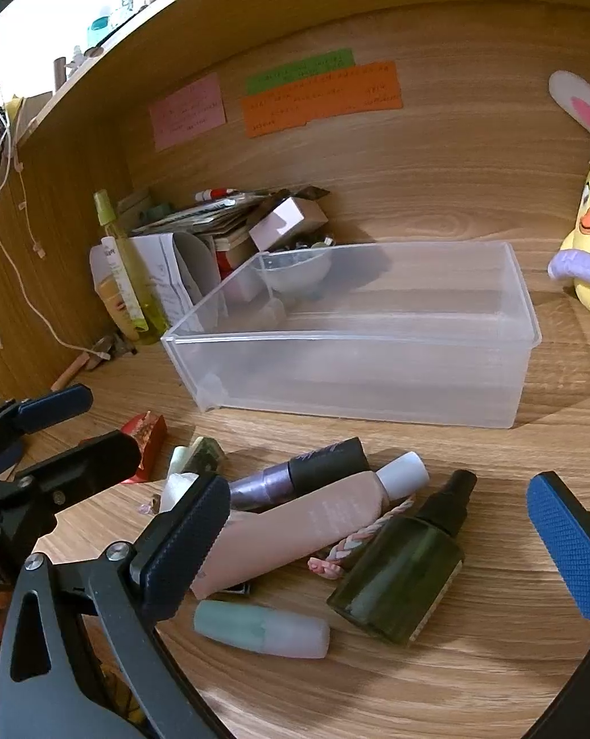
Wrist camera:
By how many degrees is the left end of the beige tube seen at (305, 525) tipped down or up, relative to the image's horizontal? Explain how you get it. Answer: Ends: left (186, 578); right (421, 461)
Result: 26 deg down
